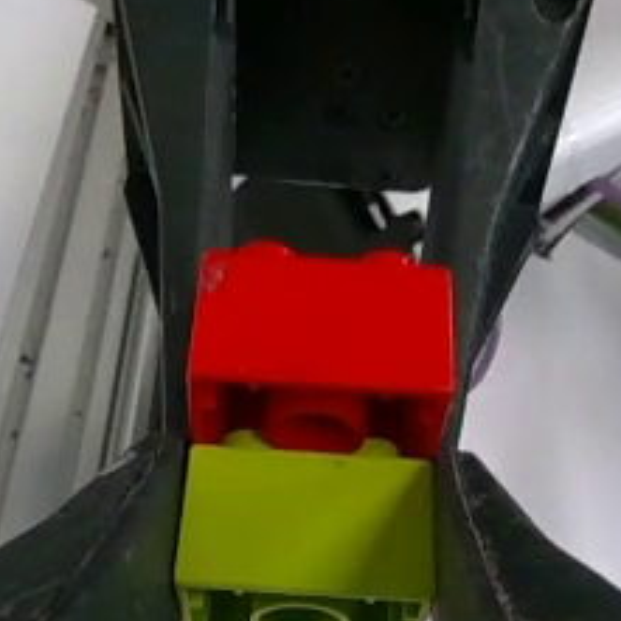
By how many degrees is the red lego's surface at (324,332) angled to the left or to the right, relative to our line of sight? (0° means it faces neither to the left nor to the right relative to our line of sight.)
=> 4° right
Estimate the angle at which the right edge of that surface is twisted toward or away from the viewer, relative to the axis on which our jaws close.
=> 4° away
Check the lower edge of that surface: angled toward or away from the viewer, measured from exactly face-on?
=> toward
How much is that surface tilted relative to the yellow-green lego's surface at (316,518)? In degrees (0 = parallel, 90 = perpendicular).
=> 15°
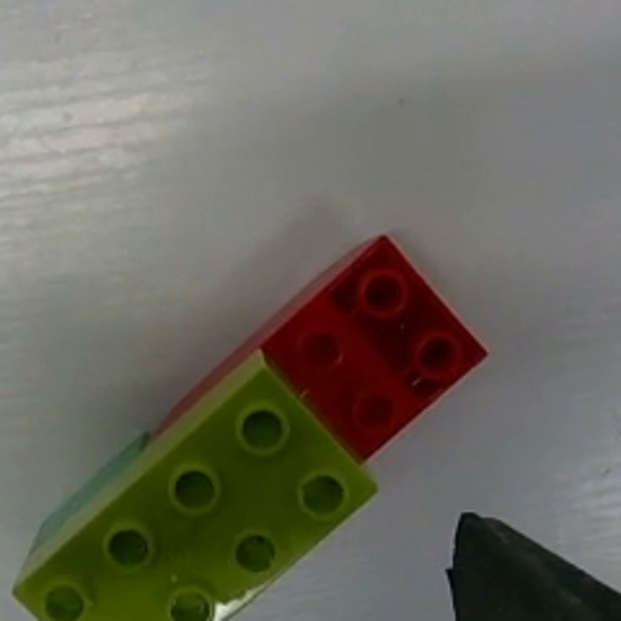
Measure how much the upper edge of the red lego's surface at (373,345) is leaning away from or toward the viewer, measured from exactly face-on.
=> 7° toward
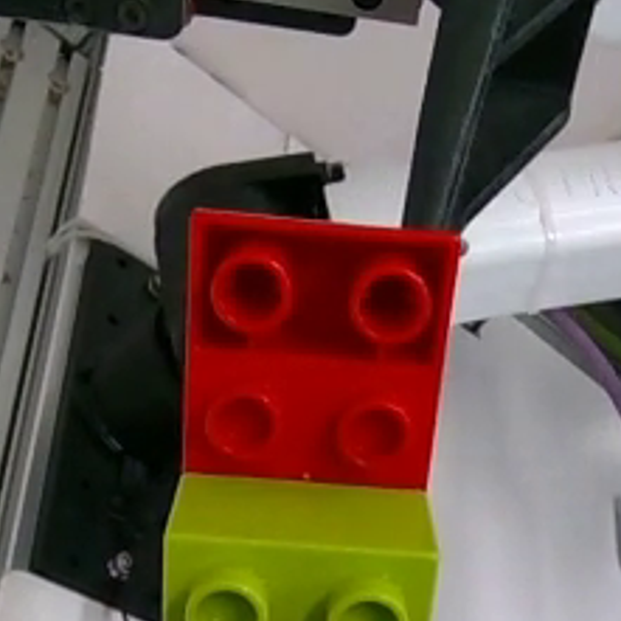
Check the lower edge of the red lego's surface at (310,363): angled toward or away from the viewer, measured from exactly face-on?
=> away
